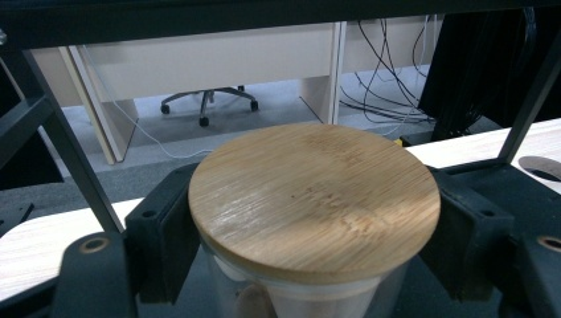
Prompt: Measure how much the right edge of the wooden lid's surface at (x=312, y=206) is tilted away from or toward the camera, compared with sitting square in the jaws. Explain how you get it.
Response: Normal (right, down, forward): [-0.02, -0.82, -0.57]
Line between the fingertips: [1.00, 0.00, 0.00]
Result: 1 deg toward

